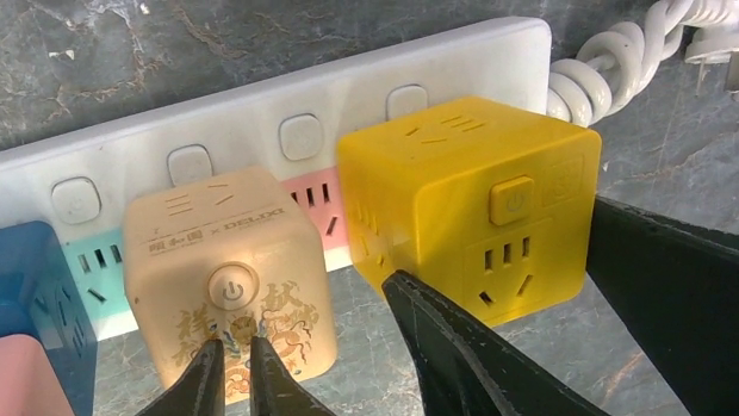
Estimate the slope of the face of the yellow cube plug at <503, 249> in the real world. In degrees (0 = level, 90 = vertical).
2 degrees.

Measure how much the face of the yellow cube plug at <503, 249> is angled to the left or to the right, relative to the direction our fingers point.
14 degrees right.

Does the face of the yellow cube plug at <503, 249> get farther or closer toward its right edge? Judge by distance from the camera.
Farther.

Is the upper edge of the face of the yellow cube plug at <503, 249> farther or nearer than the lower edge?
Nearer.

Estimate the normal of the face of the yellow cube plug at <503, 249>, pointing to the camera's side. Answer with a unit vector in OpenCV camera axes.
x=0.43, y=0.35, z=-0.83

